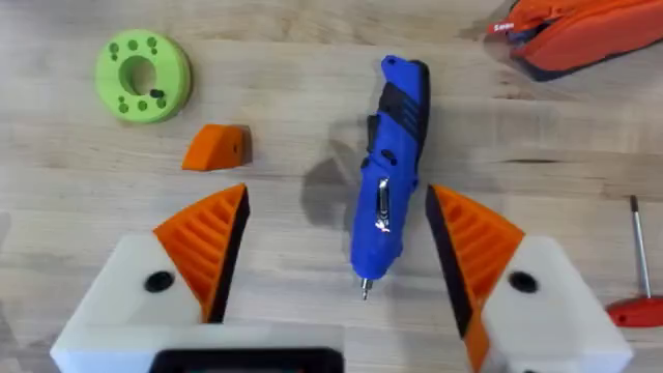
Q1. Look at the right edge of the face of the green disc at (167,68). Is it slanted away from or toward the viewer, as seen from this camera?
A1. Toward the viewer.

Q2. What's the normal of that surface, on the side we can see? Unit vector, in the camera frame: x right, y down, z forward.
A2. [-0.08, 0.10, -0.99]

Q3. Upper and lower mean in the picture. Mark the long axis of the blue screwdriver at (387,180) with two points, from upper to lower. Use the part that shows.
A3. (412,59) and (363,299)

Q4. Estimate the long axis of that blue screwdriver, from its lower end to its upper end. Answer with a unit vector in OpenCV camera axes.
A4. [0.19, -0.98, -0.06]

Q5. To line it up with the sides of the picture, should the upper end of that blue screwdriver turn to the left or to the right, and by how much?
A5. Turn it to the left by 12°.

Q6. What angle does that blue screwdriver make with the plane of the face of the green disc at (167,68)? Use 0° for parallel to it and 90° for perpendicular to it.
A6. 3°.

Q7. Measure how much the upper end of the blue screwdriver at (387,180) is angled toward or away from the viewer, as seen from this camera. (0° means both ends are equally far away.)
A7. Toward the viewer by 1°.

